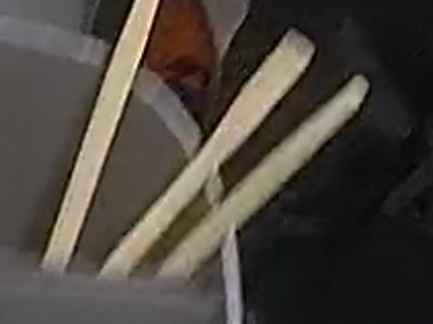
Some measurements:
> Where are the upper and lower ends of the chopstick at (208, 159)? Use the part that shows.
(308, 40) and (108, 278)
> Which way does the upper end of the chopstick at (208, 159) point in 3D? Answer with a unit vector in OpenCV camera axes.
x=0.61, y=-0.72, z=-0.32
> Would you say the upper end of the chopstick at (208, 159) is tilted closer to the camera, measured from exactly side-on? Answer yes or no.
Yes
